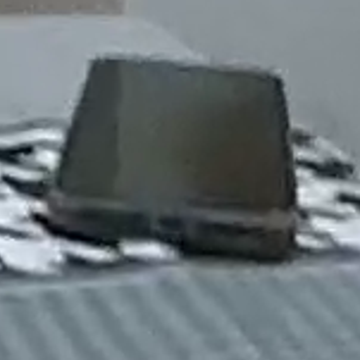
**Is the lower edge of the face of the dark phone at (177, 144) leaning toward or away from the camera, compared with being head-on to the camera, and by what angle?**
71° toward.

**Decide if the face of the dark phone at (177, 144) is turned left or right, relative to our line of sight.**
Right.

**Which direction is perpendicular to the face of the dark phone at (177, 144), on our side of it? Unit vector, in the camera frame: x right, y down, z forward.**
(0.07, -0.93, -0.35)

